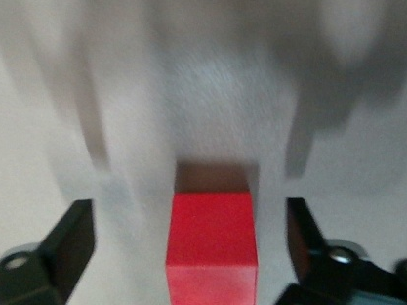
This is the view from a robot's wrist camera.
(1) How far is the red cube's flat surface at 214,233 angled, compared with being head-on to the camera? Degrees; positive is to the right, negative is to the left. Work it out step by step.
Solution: Normal (right, down, forward): [-0.04, -0.74, -0.67]
Result: -2
